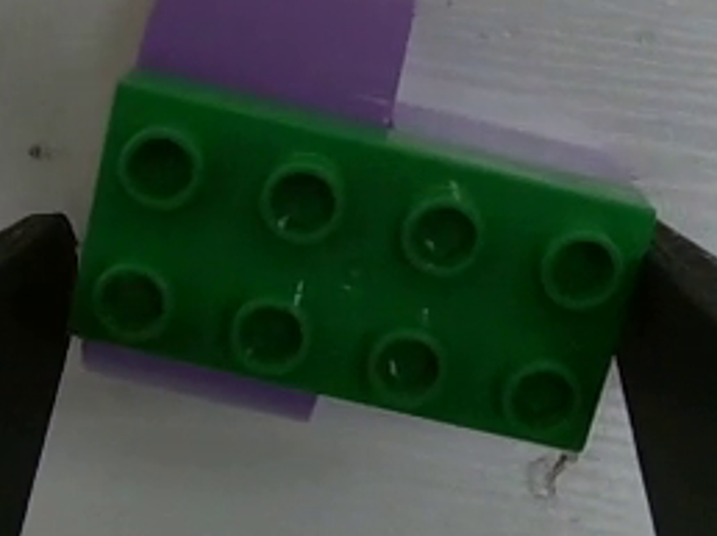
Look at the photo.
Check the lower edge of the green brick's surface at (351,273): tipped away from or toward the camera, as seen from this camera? Away from the camera.
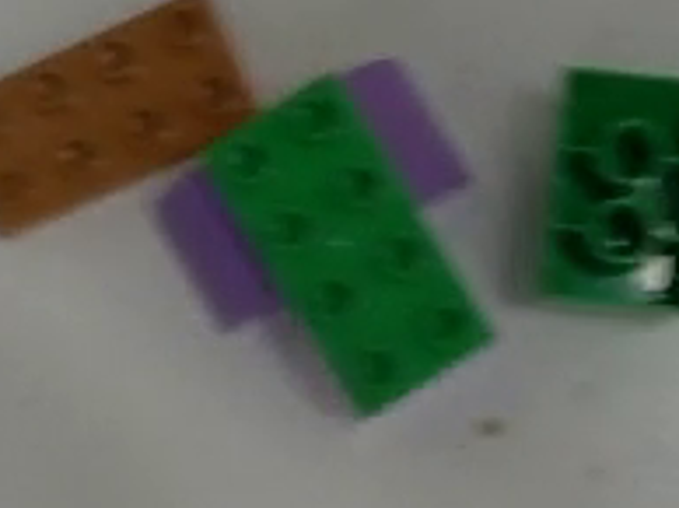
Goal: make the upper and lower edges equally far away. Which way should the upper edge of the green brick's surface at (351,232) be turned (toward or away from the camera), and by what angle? Turn it 7 degrees toward the camera.
